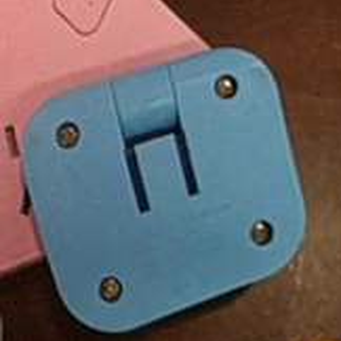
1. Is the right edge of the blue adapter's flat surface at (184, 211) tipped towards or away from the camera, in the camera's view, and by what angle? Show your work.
Normal (right, down, forward): (0.04, -0.04, -1.00)
Result: 3 degrees away from the camera
